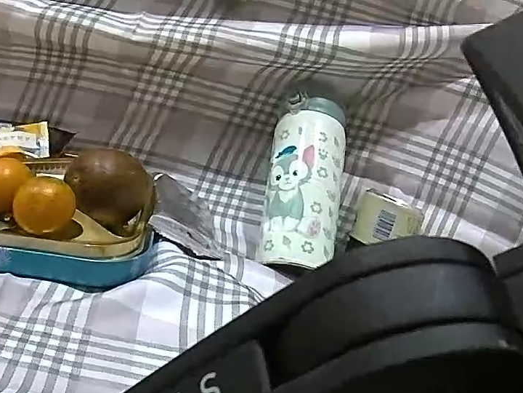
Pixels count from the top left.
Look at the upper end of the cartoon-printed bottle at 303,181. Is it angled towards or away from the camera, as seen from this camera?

away from the camera

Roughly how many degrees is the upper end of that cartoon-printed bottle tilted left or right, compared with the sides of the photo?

7° right

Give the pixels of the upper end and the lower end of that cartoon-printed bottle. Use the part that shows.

313,91 and 291,273

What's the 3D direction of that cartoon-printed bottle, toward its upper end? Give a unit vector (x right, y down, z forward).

[0.14, -0.89, 0.44]

